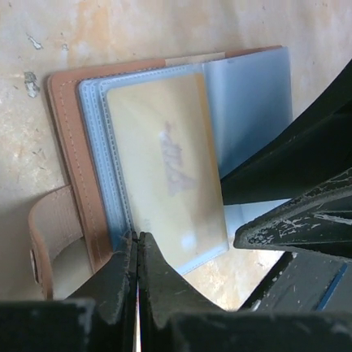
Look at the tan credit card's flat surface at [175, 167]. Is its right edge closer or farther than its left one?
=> Farther.
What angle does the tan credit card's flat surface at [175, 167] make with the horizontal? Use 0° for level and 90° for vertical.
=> 5°.
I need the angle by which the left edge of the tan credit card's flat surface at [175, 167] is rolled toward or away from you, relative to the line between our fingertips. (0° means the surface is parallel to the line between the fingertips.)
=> 34° toward me.
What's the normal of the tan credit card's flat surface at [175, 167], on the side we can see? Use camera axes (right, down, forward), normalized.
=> [0.65, 0.04, -0.76]
